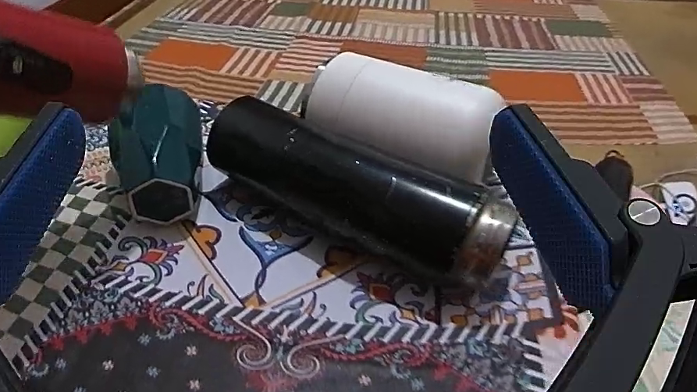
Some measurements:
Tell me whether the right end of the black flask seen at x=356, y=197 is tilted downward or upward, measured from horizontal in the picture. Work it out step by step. Ends: right x=503, y=258; left x=212, y=124
Result: downward
